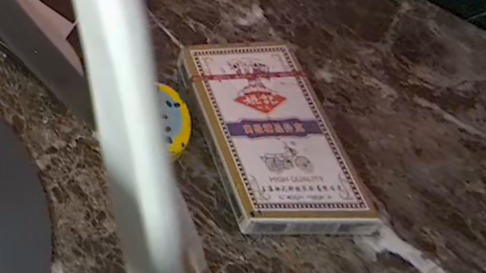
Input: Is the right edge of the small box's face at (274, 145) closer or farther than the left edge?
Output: Farther.
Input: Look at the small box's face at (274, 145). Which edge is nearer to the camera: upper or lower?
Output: Lower.
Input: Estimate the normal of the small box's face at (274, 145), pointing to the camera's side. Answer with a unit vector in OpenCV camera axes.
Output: [0.24, -0.39, -0.89]
